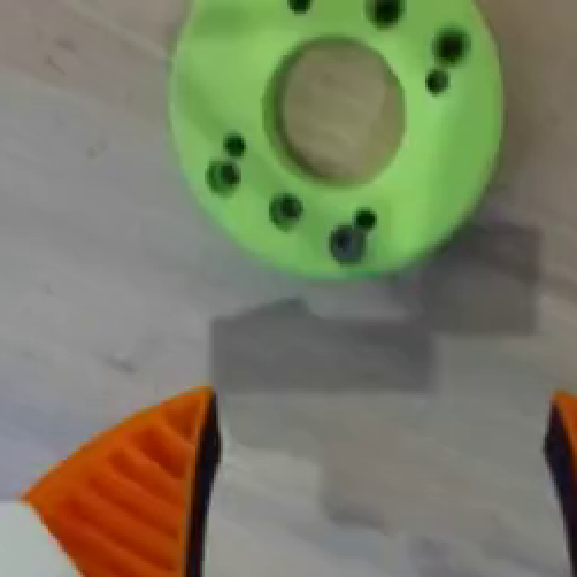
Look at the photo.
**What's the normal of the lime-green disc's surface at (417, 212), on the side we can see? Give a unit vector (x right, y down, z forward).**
[-0.08, 0.15, -0.99]

